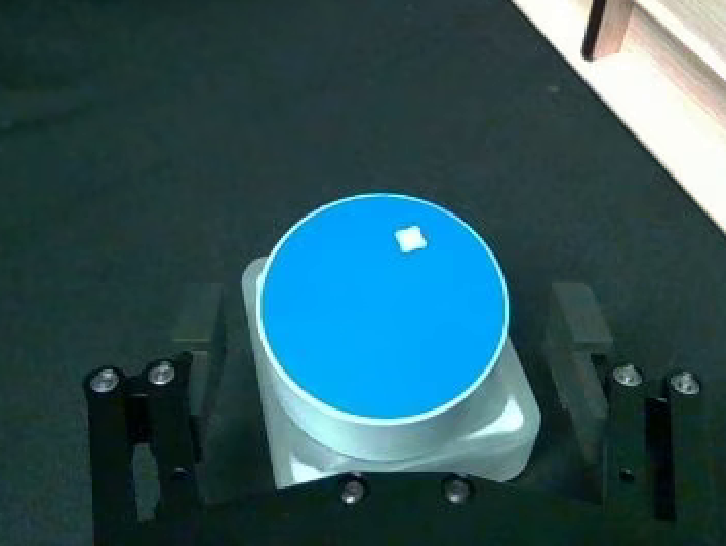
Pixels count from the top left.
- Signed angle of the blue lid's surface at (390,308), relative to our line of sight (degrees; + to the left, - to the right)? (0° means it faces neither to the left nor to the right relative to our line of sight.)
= 0
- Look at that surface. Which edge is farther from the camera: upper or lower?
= Upper.
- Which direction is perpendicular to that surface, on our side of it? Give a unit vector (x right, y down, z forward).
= x=-0.03, y=-0.54, z=-0.84
